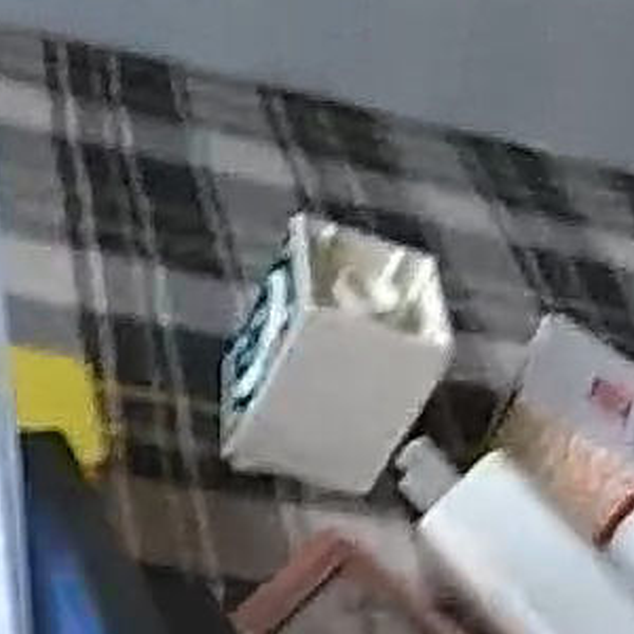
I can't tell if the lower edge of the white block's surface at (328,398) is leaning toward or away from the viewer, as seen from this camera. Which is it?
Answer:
away from the viewer
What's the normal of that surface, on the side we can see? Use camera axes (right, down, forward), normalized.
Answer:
[0.04, 0.55, -0.83]
